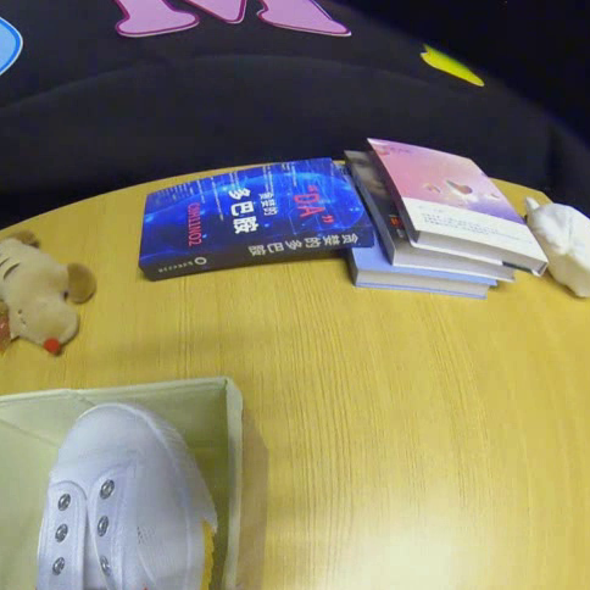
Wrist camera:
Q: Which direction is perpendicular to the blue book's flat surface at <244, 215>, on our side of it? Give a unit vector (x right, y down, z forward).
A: x=-0.16, y=-0.57, z=-0.81
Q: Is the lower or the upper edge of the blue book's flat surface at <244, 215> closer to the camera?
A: The lower edge
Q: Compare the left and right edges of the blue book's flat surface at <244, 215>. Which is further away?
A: The left edge
